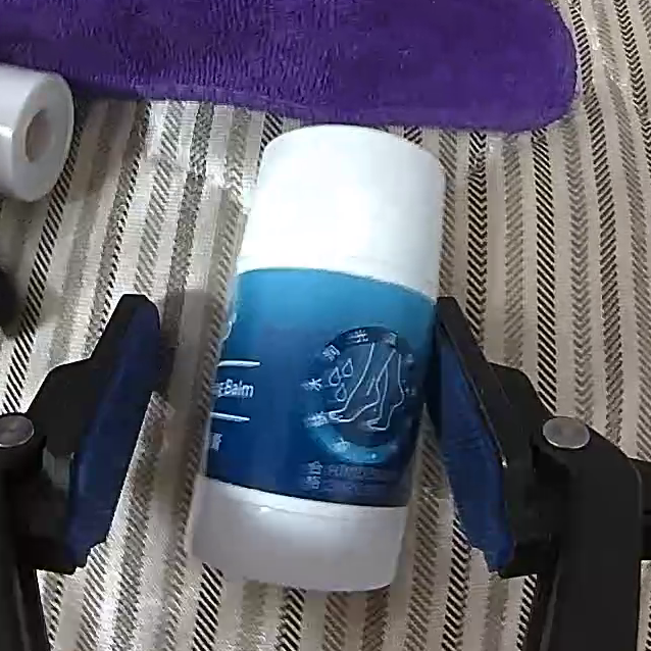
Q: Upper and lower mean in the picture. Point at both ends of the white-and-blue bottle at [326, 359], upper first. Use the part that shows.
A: [359, 127] and [286, 586]
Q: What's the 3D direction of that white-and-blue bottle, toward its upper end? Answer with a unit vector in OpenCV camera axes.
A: x=0.15, y=-0.98, z=0.10
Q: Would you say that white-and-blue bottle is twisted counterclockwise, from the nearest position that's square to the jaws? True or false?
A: False.
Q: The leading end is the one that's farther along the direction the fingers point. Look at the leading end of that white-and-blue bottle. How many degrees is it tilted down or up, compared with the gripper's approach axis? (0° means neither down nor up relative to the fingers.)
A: 54 degrees up.
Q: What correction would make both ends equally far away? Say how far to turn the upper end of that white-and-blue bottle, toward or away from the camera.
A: Turn it 3 degrees toward the camera.
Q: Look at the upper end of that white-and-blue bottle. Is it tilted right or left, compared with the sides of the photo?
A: Right.
